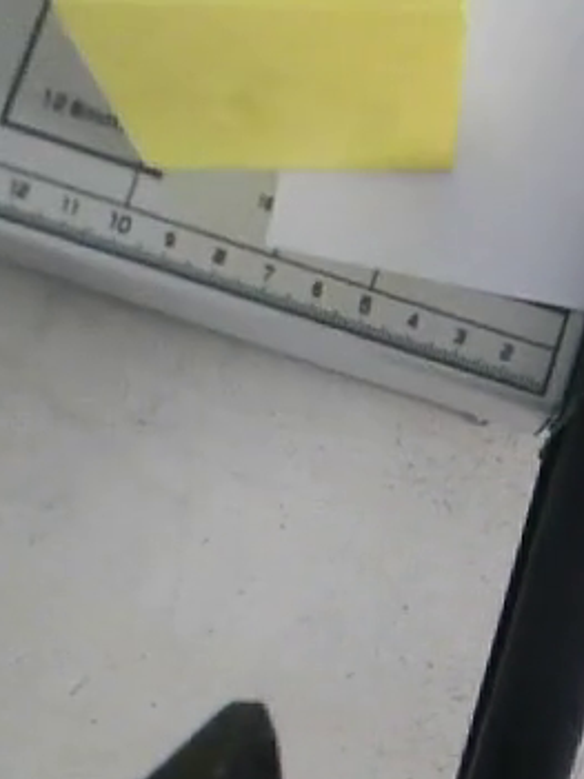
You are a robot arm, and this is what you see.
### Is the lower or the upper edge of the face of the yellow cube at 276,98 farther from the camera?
lower

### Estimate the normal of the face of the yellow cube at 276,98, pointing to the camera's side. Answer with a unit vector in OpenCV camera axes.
[0.02, 0.98, -0.21]

